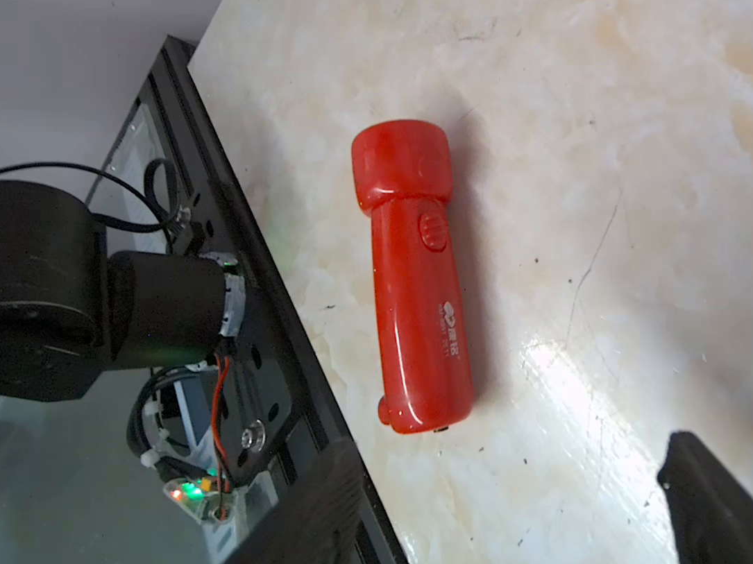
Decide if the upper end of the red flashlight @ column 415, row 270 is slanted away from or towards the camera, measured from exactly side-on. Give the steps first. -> Ends: upper column 399, row 120; lower column 431, row 430
Axis, lower to upper (right, down, forward): (-0.10, -0.98, 0.19)
Result: Away
